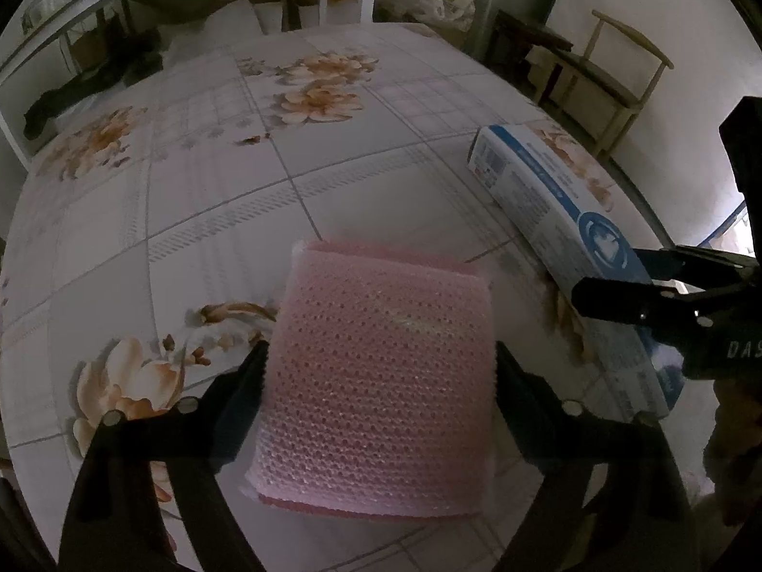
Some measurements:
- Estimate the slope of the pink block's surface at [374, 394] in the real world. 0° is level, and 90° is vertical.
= 2°.
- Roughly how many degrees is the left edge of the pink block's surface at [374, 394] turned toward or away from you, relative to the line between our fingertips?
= Toward me by 4°.
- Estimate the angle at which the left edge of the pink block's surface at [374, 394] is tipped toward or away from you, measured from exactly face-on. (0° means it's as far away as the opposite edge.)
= Toward me by 5°.
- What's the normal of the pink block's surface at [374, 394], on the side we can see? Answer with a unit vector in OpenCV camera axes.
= (0.11, -0.42, -0.90)
